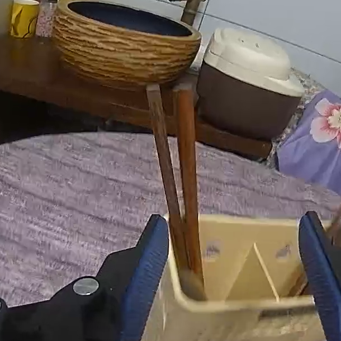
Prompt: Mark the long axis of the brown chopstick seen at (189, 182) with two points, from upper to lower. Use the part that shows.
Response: (184, 84) and (196, 280)

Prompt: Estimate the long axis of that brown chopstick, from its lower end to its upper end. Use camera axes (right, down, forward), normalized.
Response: (-0.07, -0.93, -0.36)

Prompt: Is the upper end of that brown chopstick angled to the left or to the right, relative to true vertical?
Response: Left.

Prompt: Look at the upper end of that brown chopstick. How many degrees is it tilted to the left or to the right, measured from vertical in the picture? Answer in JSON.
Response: {"direction": "left", "degrees": 4}

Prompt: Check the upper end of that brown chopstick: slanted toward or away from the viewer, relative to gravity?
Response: Away.

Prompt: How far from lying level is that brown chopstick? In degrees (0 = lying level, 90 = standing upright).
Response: 68°.

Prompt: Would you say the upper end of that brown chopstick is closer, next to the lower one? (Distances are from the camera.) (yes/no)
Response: Yes.

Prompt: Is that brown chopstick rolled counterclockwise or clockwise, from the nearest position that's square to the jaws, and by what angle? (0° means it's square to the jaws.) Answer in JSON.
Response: {"direction": "CCW", "degrees": 1}

